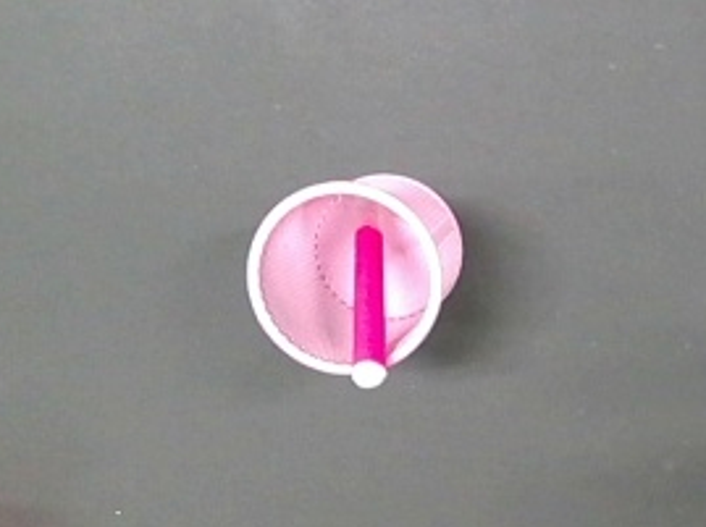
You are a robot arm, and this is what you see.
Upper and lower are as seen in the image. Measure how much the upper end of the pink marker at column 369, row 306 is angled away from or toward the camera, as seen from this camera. Away from the camera by 43 degrees.
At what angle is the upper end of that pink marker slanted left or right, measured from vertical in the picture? 0 degrees.
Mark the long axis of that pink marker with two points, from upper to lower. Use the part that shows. column 368, row 226 and column 369, row 386
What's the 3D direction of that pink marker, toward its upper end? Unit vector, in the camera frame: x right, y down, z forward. x=0.01, y=-0.71, z=0.70
